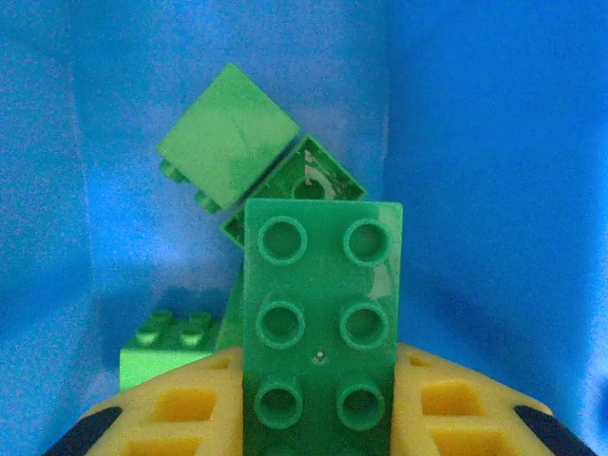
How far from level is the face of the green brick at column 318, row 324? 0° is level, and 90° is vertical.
9°.
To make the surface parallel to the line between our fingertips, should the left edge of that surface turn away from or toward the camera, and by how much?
Turn it 1° away from the camera.
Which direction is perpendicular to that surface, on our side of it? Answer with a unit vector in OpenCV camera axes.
x=-0.02, y=0.01, z=-1.00
